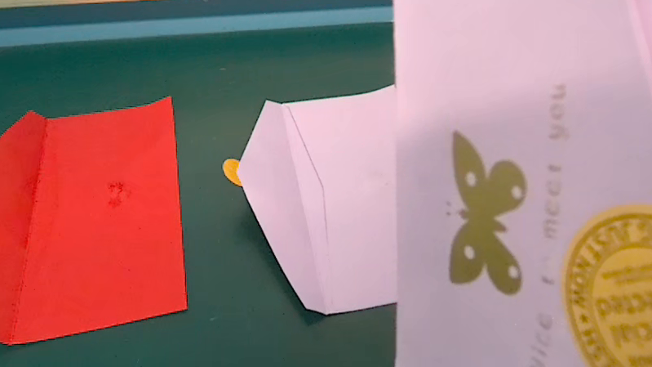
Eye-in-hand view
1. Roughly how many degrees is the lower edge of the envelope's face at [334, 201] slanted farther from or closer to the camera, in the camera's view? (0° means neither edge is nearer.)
closer to the camera by 41 degrees
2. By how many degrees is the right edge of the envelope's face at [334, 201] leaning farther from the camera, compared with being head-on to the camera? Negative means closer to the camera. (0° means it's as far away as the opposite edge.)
4
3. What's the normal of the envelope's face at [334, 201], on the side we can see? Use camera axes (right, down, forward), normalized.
(0.03, -0.68, -0.73)
